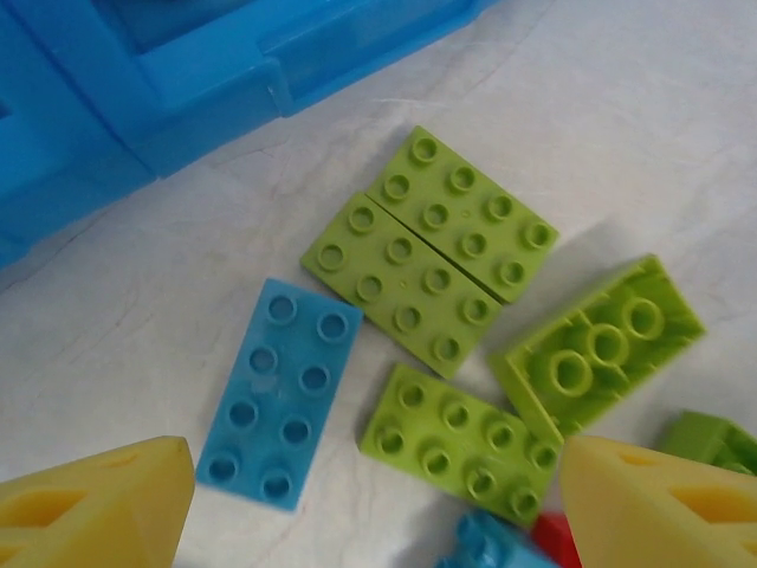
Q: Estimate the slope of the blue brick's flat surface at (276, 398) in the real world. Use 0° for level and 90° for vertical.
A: 0 degrees
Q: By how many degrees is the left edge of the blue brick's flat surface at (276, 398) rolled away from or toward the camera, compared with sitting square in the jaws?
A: Toward the camera by 7 degrees
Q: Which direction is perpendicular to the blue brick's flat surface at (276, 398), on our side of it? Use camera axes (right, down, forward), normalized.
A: x=0.13, y=-0.09, z=-0.99
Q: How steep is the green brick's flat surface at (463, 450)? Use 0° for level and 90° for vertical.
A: 2 degrees
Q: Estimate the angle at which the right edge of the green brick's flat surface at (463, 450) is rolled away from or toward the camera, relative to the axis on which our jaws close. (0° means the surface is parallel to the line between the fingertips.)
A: Away from the camera by 5 degrees
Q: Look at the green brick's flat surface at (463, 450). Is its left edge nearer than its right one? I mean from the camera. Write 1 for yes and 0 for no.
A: 1
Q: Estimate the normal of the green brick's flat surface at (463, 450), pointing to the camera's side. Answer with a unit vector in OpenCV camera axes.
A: x=0.10, y=-0.09, z=-0.99
